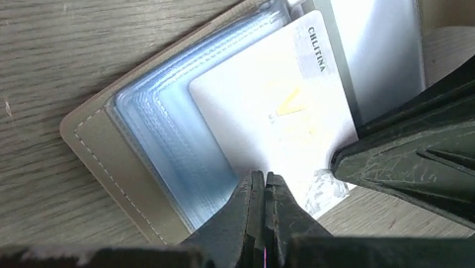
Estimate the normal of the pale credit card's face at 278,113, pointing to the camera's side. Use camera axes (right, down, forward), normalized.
x=0.44, y=0.32, z=-0.84
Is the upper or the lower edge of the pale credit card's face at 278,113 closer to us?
upper
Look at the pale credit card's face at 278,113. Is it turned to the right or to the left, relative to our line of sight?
right
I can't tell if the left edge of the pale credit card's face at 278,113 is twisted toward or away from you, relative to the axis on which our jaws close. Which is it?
toward
